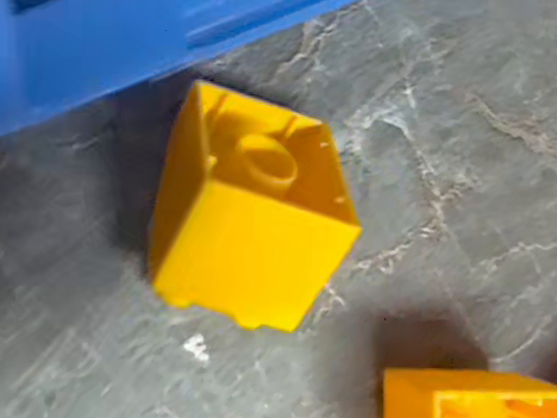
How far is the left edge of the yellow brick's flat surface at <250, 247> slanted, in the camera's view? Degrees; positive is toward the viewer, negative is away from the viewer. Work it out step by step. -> Normal (right, down, forward): x=0.15, y=0.65, z=-0.74
Result: 9
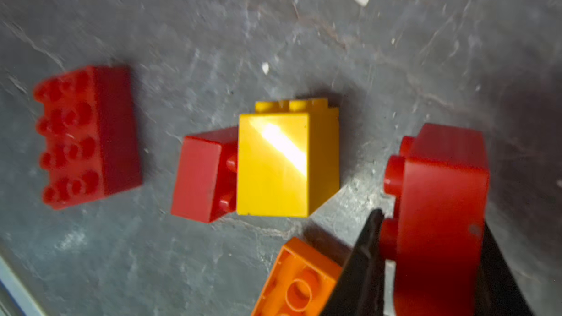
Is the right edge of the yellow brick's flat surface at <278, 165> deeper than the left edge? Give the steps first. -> Normal (right, down, forward): x=-0.52, y=0.16, z=-0.84
Result: no
